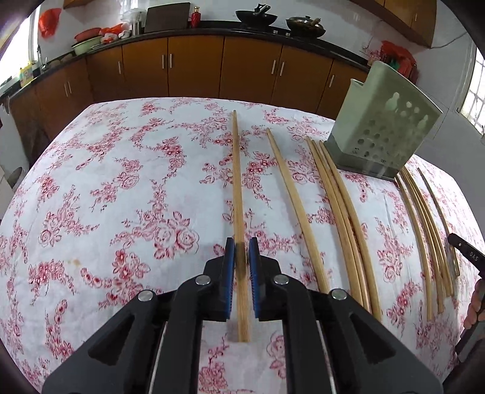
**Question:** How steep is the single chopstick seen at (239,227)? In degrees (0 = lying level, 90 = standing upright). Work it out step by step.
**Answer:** Ends: upper (234,110); lower (244,342)
Axis, lower to upper (right, down, forward): [-0.05, -0.78, 0.62]
Up: [0.14, -0.62, -0.77]
Result: 0°

